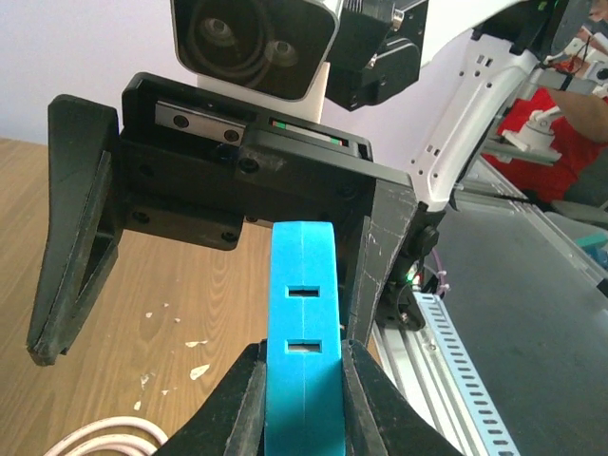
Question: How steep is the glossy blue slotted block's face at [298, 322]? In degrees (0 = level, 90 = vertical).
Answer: 26°

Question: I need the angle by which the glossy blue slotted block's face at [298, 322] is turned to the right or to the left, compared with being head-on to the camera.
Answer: 0°

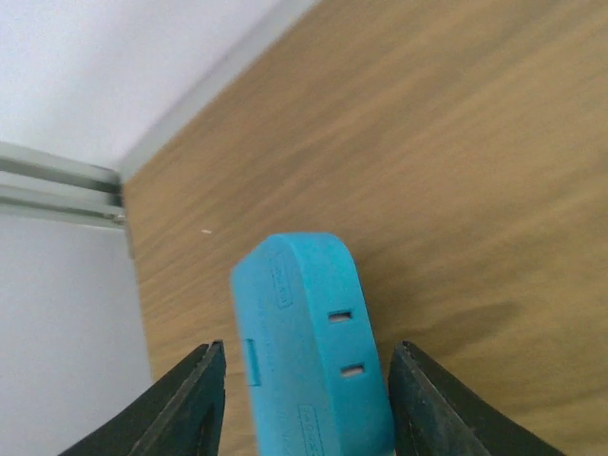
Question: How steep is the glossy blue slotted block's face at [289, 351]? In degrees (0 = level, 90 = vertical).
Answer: 23°

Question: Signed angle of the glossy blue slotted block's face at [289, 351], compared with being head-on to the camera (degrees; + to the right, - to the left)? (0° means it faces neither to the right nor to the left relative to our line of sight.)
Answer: -60

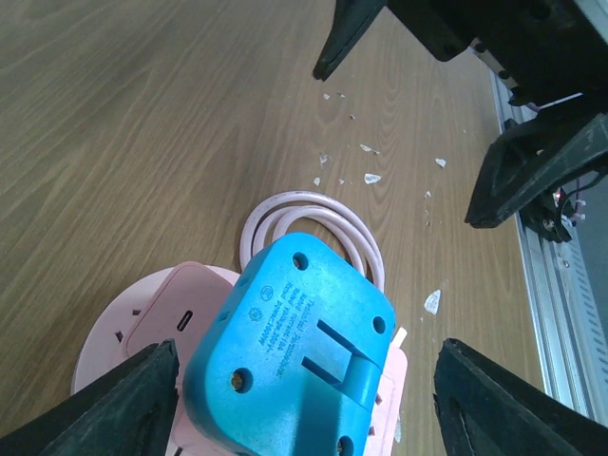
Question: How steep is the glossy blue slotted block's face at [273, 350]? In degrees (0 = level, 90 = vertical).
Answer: 5°

